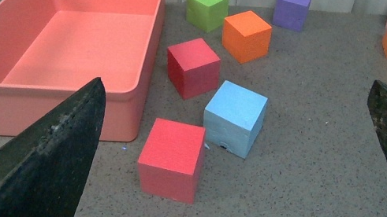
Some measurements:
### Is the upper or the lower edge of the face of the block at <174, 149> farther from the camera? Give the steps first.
Normal (right, down, forward): x=0.03, y=-0.66, z=-0.75
Result: The upper edge

